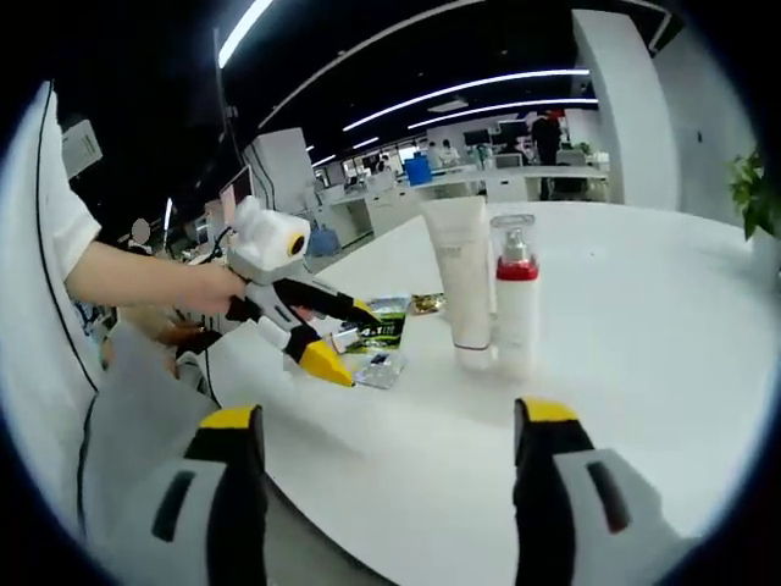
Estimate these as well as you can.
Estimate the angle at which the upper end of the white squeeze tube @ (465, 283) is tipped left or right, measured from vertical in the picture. Left by 6°.
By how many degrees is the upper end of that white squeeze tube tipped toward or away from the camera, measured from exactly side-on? Toward the camera by 28°.
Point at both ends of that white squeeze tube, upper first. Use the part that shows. (454, 197) and (471, 369)
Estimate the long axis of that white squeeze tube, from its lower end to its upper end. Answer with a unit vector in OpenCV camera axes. [-0.21, -0.89, -0.41]
